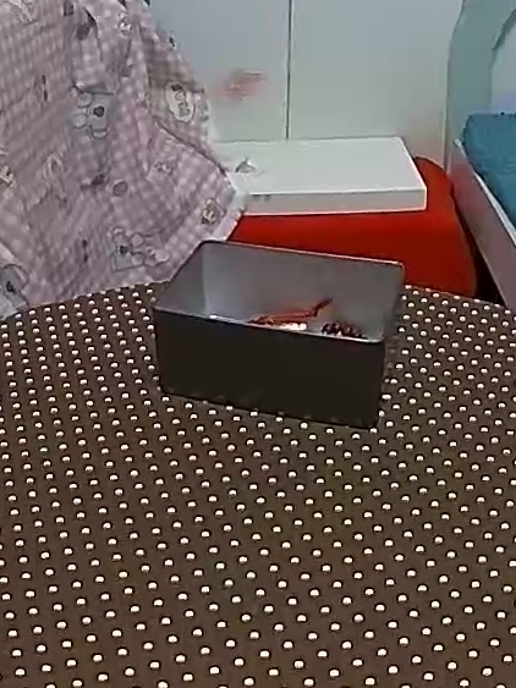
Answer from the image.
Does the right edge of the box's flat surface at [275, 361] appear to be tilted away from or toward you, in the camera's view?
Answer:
toward me
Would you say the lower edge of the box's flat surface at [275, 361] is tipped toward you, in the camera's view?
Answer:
no
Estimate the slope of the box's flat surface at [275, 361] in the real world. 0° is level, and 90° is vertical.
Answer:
89°
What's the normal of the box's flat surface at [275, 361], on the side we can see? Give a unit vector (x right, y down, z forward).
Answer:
[-0.28, 0.57, -0.77]
